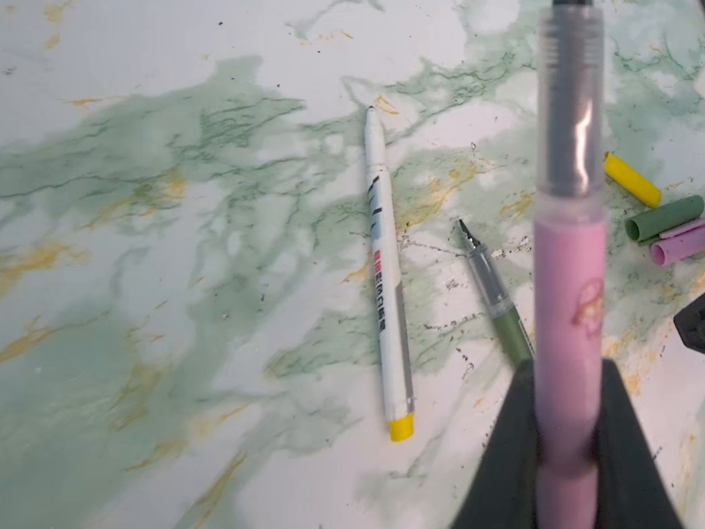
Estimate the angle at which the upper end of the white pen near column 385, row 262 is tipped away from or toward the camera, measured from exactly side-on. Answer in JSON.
{"direction": "away", "degrees": 5}
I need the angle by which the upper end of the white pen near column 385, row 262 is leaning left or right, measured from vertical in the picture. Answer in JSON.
{"direction": "left", "degrees": 5}
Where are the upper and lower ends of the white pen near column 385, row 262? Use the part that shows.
column 371, row 107 and column 401, row 440
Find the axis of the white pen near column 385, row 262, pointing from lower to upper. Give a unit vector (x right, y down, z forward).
(-0.13, -0.99, 0.08)
